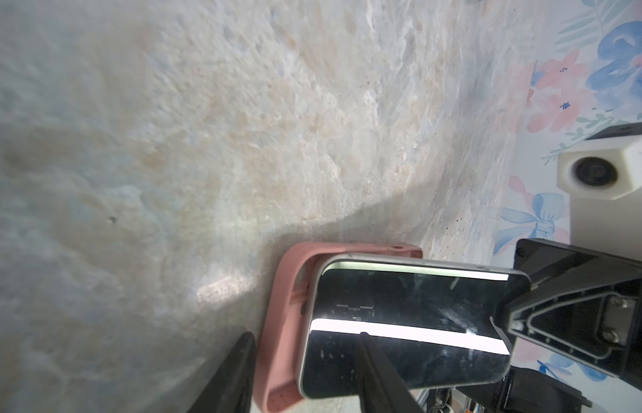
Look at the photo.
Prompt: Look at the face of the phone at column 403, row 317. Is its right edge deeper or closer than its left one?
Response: deeper

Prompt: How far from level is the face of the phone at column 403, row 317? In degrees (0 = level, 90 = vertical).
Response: 25°

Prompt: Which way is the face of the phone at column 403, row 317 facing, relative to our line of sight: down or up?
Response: down

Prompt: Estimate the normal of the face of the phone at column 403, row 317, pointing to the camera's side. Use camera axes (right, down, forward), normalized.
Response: (0.38, 0.09, -0.92)

